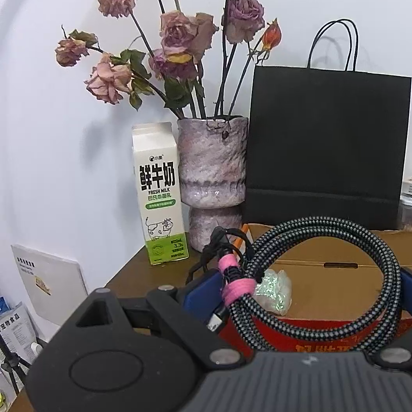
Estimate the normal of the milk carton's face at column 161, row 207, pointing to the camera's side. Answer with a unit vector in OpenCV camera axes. x=0.28, y=0.28, z=-0.92
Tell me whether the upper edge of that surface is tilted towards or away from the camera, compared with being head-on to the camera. Towards
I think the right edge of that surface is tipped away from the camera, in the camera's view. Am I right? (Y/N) Y
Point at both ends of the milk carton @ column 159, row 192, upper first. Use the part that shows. column 154, row 122 and column 169, row 261
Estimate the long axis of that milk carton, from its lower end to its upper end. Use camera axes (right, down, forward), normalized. x=-0.08, y=-0.95, z=-0.29
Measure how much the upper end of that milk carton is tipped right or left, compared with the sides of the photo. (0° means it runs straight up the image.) Left by 6 degrees
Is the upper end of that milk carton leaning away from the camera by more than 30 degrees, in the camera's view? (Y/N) N
